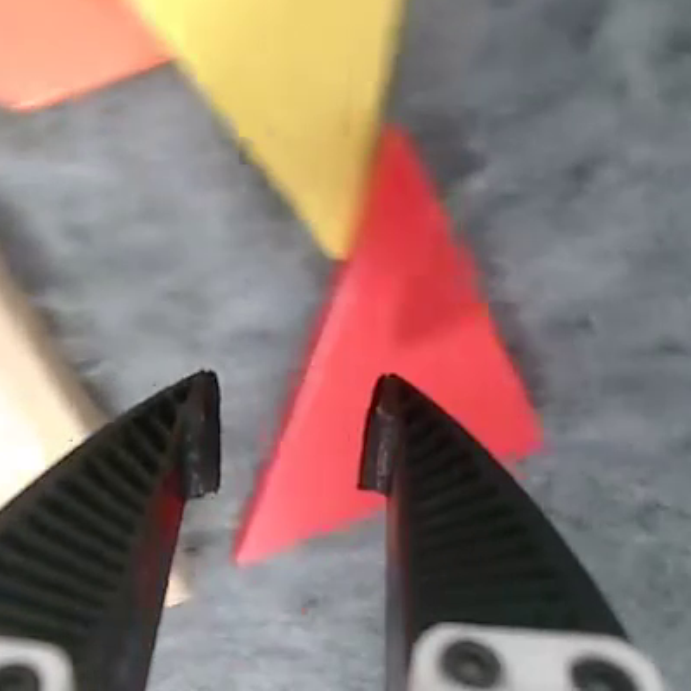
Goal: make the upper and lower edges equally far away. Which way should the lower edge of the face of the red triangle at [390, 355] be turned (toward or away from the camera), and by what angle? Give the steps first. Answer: Normal (right, down, forward): [0.03, 0.42, -0.91]
Result: turn it 26 deg toward the camera
